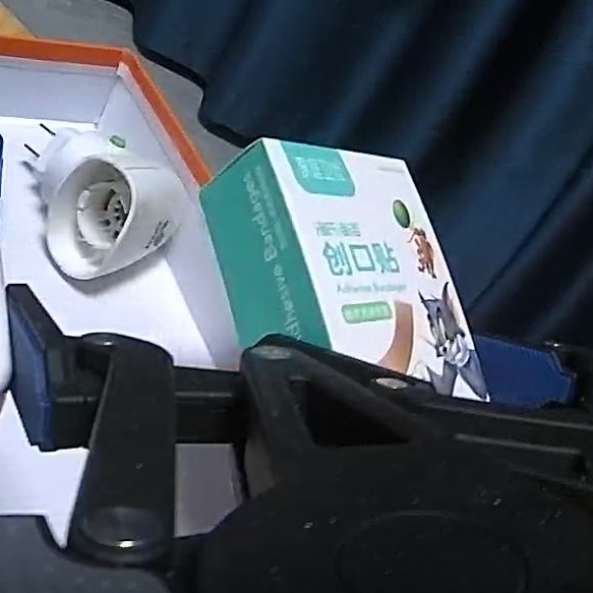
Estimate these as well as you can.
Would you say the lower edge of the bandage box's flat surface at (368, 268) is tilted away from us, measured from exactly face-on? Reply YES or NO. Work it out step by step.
Normal (right, down, forward): (0.67, -0.41, -0.62)
Result: NO
